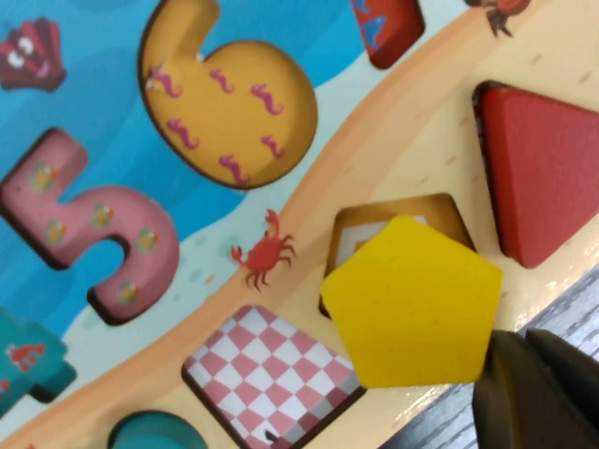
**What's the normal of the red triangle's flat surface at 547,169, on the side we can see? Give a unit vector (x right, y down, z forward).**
(0.04, 0.21, -0.98)

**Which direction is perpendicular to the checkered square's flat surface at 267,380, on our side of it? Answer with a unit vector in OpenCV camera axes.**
(0.04, 0.23, -0.97)

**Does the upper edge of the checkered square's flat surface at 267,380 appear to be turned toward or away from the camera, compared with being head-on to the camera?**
Toward

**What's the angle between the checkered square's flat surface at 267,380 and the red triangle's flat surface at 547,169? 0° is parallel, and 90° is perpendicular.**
1°

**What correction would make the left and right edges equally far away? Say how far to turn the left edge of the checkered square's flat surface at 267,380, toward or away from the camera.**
0°

